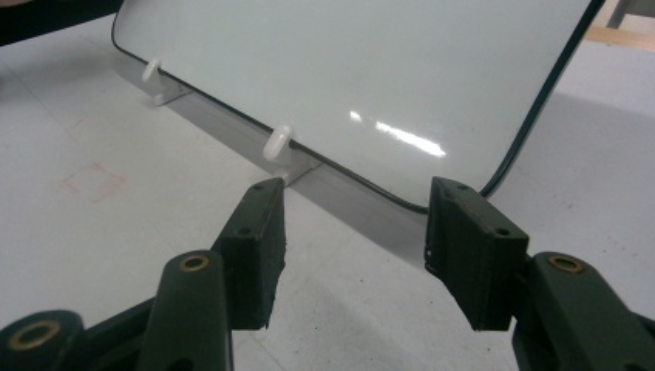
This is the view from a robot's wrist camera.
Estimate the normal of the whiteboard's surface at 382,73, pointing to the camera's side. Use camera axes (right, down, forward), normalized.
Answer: x=-0.50, y=-0.15, z=-0.85
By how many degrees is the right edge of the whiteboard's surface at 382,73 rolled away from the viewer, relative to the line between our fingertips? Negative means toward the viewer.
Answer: -31
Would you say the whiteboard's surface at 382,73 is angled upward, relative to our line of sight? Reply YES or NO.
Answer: YES
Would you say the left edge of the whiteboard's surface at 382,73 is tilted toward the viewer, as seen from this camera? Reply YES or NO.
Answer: NO
